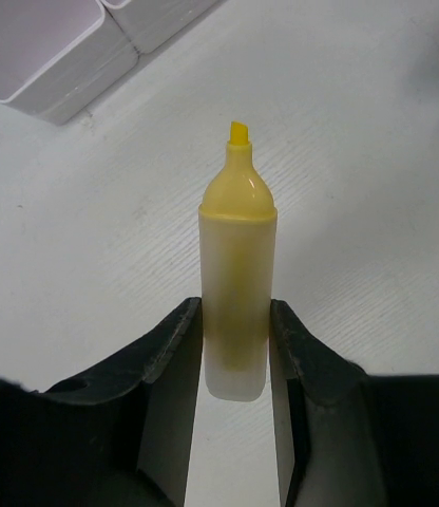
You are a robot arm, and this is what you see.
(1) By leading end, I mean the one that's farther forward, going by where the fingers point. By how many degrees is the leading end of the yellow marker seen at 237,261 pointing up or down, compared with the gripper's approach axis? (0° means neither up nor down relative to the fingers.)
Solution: 68° up.
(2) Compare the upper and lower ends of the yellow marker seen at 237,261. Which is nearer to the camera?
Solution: Upper.
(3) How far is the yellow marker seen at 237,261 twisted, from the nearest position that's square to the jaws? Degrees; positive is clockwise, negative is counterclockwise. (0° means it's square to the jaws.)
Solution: 1
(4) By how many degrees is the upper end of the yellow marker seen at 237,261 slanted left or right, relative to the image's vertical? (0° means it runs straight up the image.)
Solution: 0°.
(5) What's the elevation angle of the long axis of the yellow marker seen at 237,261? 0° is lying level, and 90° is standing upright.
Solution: 25°.
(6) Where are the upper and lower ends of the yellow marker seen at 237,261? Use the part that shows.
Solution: 238,123 and 237,400
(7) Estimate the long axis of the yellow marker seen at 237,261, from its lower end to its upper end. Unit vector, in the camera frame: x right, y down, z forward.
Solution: [-0.02, -0.88, -0.47]
